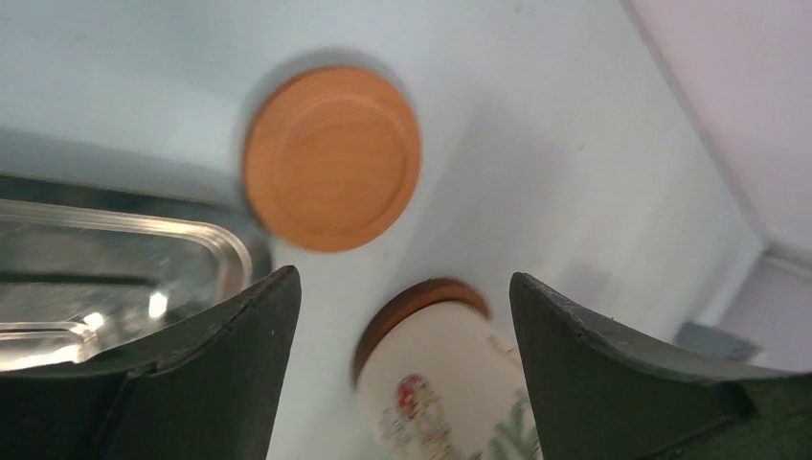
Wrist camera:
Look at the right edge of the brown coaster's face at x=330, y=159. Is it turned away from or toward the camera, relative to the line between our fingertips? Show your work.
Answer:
Normal (right, down, forward): (0.53, 0.40, -0.75)
Line between the fingertips: (1.00, 0.00, 0.00)
Result: away
